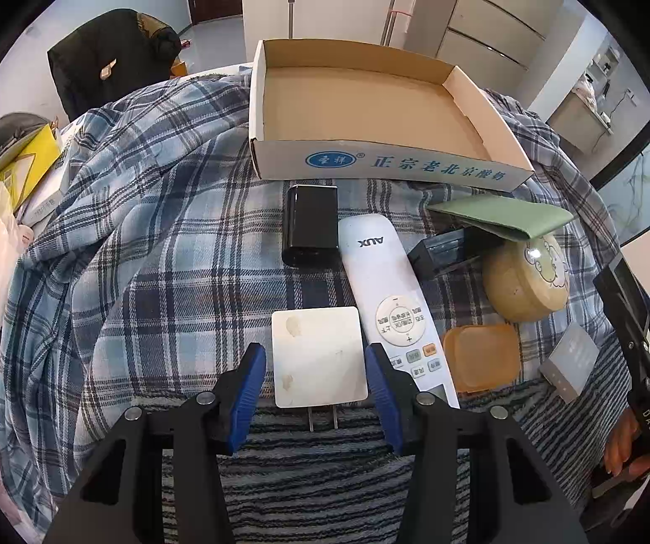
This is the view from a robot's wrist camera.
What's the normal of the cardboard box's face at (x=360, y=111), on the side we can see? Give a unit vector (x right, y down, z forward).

[0.12, -0.27, -0.96]

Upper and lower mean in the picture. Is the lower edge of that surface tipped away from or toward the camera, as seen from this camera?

toward the camera

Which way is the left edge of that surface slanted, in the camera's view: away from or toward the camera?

toward the camera

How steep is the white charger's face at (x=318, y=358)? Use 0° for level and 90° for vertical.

4 deg

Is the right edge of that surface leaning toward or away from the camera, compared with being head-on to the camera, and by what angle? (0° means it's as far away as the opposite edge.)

away from the camera by 6 deg

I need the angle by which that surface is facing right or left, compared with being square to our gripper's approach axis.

right by 5 deg

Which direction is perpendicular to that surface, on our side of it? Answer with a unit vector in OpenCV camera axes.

[0.12, -0.35, -0.93]

